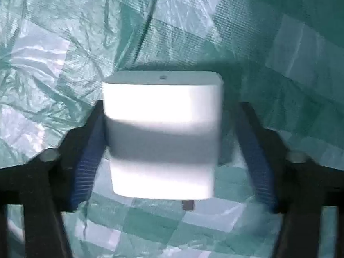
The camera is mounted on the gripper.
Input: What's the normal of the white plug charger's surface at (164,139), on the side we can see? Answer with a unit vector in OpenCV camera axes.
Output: (-0.06, 0.39, -0.92)
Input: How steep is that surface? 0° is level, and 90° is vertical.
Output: 1°
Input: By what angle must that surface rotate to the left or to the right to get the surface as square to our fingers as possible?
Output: turn it to the right by 4°
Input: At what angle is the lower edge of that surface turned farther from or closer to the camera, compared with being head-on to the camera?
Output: farther from the camera by 26°
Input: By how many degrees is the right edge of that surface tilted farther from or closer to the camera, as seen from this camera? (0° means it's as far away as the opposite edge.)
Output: closer to the camera by 5°
